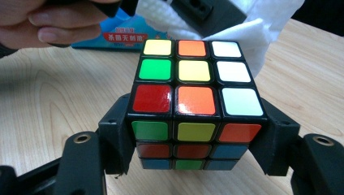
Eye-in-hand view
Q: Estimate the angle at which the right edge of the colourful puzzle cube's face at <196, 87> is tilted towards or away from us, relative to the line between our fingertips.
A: 0 degrees.
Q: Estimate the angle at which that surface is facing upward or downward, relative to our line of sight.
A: 37 degrees up.
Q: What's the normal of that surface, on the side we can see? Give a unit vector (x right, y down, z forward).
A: (0.02, -0.56, -0.83)
